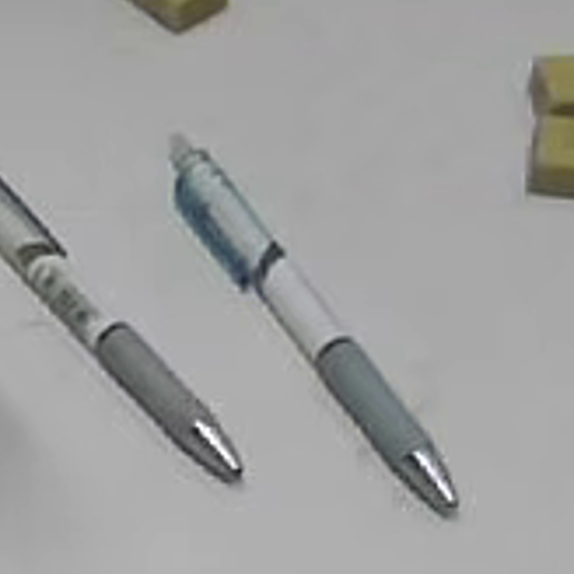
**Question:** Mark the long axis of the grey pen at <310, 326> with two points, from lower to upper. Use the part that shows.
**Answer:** <456, 510> and <167, 146>

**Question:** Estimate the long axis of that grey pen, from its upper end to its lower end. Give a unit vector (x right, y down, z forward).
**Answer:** (0.51, 0.65, -0.56)

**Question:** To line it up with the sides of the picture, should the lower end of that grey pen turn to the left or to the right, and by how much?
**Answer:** turn it left by 38 degrees

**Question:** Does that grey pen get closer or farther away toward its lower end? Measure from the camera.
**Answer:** closer

